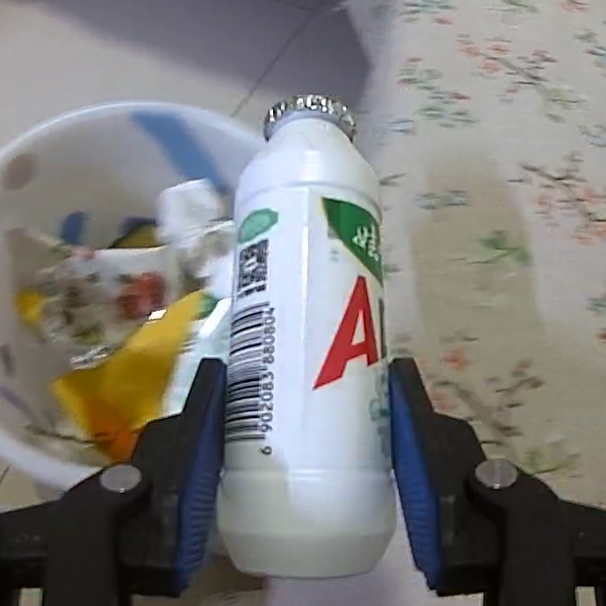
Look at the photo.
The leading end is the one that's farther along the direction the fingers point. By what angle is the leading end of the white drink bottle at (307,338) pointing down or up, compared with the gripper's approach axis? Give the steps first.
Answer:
Ends: upper (308,96); lower (304,577)
Axis, lower to upper (right, down, forward): [0.01, -0.94, 0.34]
Fingers: [-0.01, -0.37, 0.93]
Result: Up by 48°
